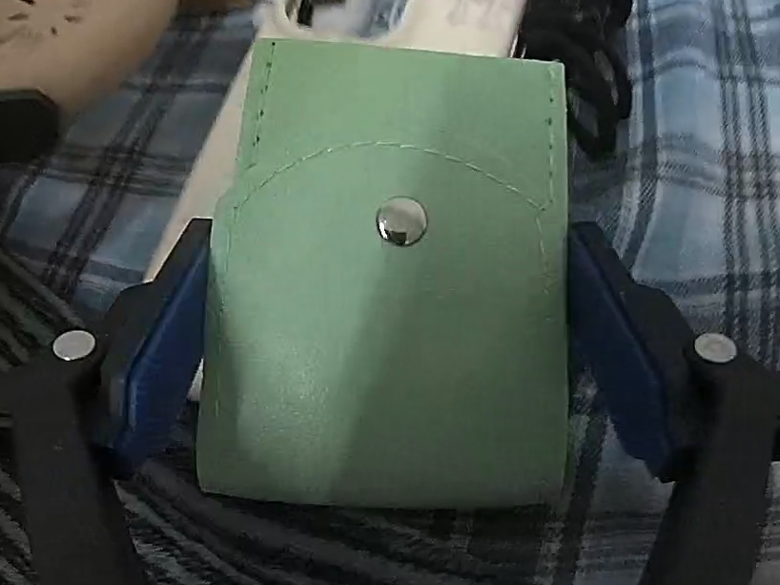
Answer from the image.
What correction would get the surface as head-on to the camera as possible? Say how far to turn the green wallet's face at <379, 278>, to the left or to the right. Turn it 1° to the left.
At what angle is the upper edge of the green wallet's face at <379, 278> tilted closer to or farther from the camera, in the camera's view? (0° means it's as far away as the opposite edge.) 8° farther from the camera.
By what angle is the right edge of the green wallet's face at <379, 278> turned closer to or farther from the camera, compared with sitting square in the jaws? 2° farther from the camera.
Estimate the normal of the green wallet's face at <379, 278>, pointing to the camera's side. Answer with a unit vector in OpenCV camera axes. [0.04, -0.12, -0.99]
